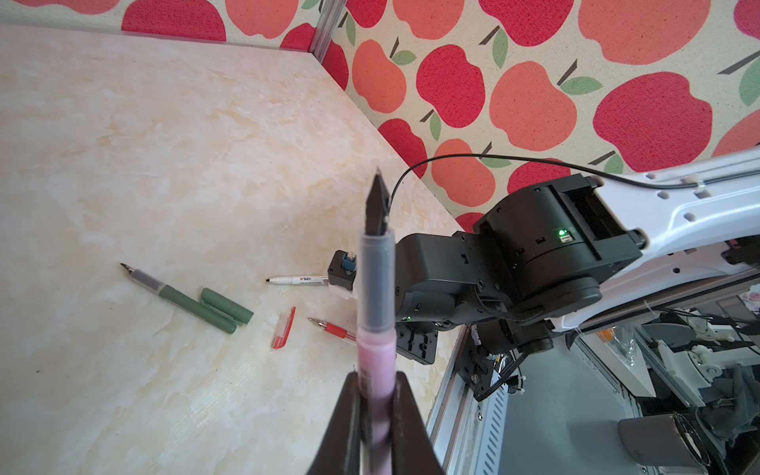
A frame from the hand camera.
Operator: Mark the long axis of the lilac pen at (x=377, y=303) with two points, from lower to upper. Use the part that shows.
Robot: (x=376, y=474) and (x=377, y=169)
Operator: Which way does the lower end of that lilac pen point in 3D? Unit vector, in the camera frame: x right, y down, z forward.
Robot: [-0.01, 0.96, 0.28]
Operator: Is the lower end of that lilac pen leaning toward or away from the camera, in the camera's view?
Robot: away
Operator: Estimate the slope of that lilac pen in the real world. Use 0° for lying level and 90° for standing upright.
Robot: 43°
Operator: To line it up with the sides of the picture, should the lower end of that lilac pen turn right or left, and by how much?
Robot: 0°
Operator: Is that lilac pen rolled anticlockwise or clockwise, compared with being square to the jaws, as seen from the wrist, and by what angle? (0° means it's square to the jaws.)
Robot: 0°
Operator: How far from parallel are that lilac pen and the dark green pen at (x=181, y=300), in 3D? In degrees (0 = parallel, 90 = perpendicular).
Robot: 54°
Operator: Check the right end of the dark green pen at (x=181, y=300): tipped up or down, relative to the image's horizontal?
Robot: down
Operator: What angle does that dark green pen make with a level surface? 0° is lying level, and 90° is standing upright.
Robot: 1°
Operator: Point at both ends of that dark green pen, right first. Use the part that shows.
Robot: (x=234, y=330) and (x=119, y=265)
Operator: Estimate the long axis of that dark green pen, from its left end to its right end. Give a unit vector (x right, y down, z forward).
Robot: [0.81, 0.55, 0.23]
